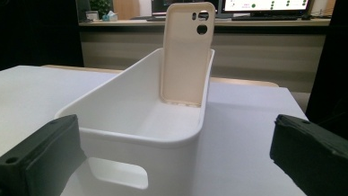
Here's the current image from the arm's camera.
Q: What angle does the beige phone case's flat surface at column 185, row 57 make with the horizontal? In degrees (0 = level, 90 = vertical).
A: 70°.
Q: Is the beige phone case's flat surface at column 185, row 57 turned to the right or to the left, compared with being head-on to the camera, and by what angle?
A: Left by 9°.
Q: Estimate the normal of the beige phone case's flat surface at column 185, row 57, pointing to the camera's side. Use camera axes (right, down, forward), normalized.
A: x=-0.21, y=0.10, z=-0.97
